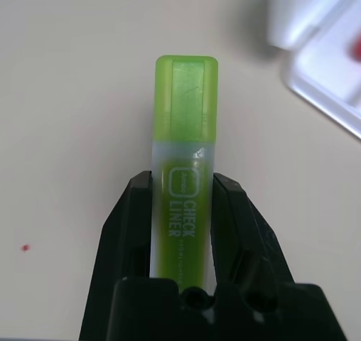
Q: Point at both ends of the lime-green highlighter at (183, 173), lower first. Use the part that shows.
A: (176, 289) and (190, 56)
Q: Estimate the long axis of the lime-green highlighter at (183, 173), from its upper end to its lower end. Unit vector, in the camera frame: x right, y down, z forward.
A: x=-0.06, y=1.00, z=0.05
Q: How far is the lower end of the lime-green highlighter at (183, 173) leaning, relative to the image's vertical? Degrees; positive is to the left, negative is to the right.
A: 3
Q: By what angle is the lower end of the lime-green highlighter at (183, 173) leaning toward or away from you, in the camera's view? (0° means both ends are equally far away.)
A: 4° away
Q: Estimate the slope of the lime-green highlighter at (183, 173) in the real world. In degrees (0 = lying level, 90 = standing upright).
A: 12°
